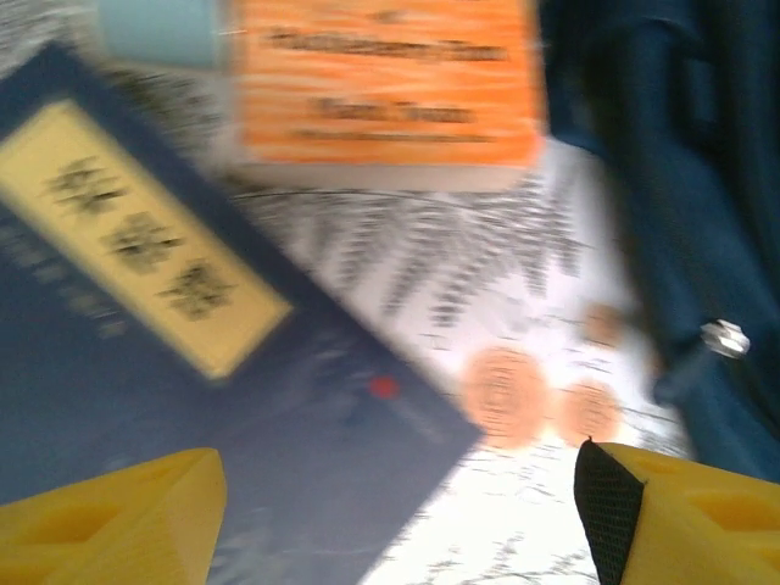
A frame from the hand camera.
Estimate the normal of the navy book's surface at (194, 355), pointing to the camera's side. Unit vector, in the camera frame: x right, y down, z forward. (0.23, -0.08, -0.97)
